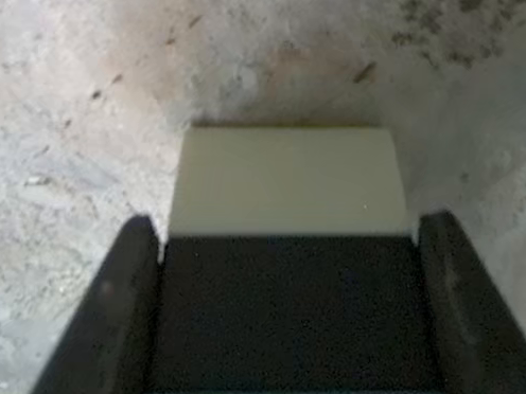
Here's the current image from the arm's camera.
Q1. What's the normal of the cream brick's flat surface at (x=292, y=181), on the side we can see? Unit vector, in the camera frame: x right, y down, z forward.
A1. (0.03, -0.75, -0.66)

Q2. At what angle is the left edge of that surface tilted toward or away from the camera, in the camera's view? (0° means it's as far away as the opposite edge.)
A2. Toward by 4 degrees.

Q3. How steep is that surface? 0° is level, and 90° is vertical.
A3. 90 degrees.

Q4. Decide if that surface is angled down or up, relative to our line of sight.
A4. Up.

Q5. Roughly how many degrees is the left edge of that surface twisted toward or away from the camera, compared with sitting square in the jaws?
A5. Toward by 2 degrees.

